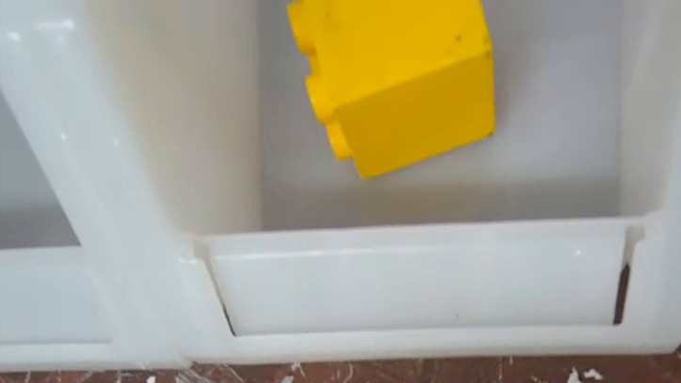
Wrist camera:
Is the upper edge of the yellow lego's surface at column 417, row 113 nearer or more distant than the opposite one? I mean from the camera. nearer
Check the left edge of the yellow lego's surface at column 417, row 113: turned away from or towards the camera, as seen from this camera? towards the camera
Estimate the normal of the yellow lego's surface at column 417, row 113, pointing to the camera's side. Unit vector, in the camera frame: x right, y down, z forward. x=0.19, y=0.83, z=-0.52
